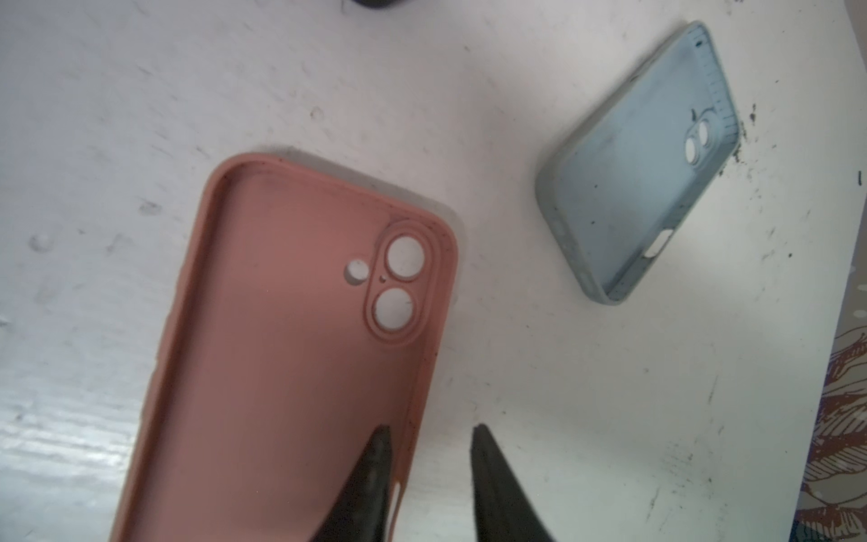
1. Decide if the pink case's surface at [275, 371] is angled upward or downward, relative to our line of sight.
down
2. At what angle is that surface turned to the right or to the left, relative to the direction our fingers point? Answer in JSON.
{"direction": "right", "degrees": 27}
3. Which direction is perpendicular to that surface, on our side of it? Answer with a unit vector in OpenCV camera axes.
(0.43, 0.08, -0.90)
